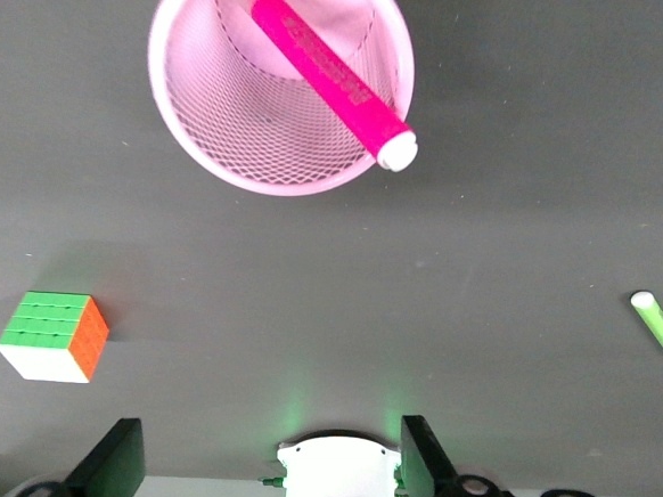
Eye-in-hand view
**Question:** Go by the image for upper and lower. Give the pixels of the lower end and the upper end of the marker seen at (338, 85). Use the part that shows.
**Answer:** (412, 162) and (256, 0)

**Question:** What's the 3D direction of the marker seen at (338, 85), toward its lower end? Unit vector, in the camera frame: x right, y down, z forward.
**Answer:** [0.51, 0.71, -0.48]

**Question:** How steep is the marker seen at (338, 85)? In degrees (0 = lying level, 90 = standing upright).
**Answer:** 58°

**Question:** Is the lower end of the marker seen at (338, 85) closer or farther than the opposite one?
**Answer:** Closer

